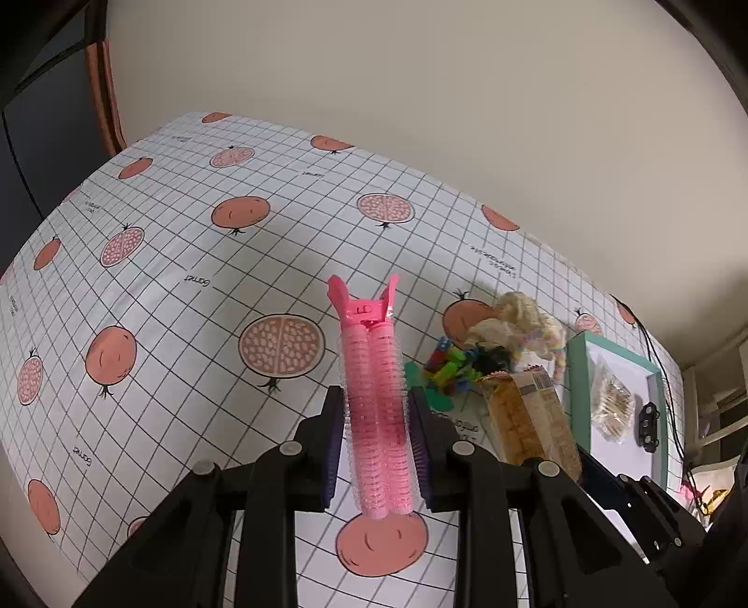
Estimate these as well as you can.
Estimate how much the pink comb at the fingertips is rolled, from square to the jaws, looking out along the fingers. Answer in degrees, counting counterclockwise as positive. 5
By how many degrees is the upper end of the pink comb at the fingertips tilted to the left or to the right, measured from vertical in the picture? left by 5°
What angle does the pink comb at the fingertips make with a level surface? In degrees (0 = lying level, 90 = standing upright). 13°
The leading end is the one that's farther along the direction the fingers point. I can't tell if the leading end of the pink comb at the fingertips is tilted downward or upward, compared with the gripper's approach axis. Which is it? up
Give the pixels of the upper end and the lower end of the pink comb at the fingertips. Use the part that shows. (364,272) and (384,518)
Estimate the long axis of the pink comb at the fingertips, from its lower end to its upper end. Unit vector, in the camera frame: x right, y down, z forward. (-0.08, -0.95, 0.30)
